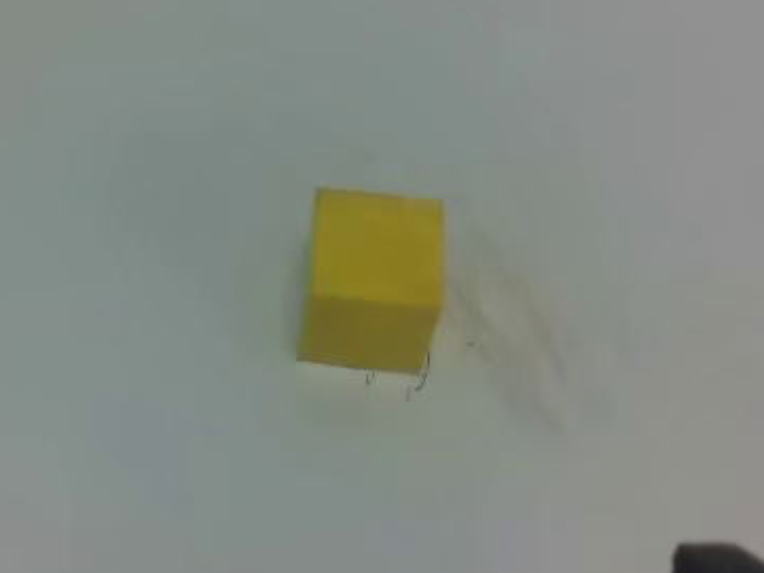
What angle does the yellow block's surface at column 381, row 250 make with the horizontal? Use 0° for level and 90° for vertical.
8 degrees
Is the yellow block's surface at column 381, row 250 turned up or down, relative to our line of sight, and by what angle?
Up by 27 degrees
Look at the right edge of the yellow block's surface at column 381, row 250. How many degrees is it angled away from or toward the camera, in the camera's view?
Away by 7 degrees
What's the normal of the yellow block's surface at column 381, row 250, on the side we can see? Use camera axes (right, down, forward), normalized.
(0.11, -0.43, -0.90)
